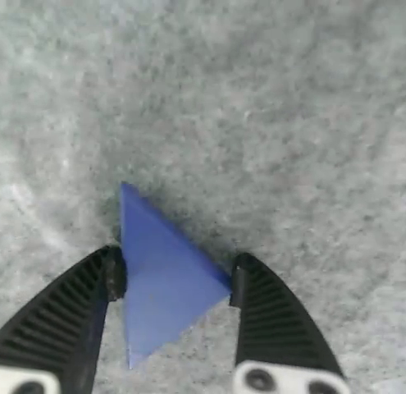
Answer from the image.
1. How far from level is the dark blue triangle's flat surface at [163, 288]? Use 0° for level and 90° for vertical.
4°
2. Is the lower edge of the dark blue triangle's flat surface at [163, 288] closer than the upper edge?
No
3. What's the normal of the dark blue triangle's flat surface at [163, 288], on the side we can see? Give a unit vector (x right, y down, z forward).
x=0.04, y=0.38, z=-0.93
